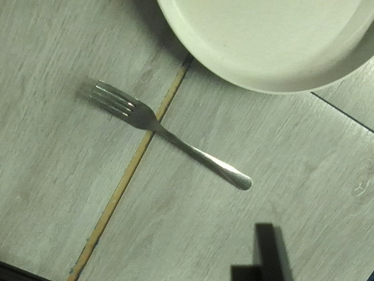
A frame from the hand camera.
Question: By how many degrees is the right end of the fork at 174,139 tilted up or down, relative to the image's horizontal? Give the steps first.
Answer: Ends: right 250,187; left 92,87
Result: Down by 33°.

